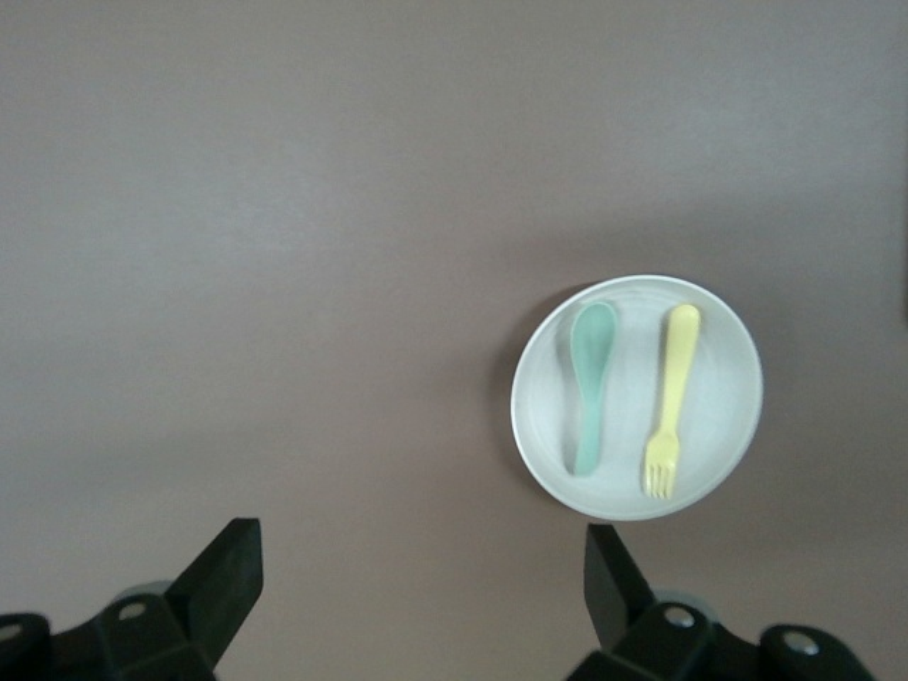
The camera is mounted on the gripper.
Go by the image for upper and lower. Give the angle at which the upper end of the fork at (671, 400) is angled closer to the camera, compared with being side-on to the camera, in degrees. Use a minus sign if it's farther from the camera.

16

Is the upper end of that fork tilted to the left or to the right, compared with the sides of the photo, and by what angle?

Right by 9 degrees

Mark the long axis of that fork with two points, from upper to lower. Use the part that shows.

(686, 303) and (655, 496)

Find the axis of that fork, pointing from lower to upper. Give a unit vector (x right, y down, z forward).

x=0.07, y=-0.97, z=-0.21

